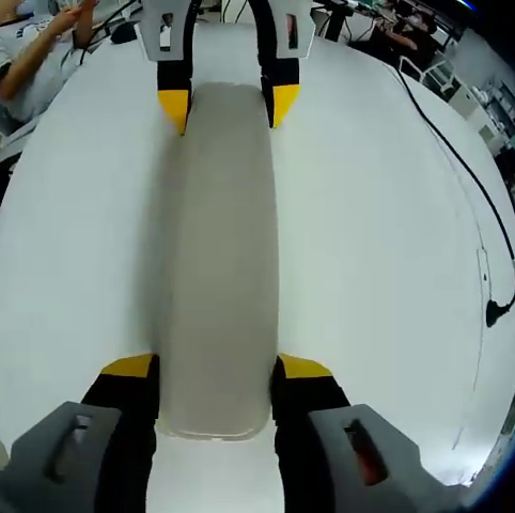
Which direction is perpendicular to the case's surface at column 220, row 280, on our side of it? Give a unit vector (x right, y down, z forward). [0.19, -0.30, -0.93]
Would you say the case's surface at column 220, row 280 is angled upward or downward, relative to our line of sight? upward
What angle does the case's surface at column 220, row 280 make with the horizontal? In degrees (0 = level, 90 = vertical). 3 degrees
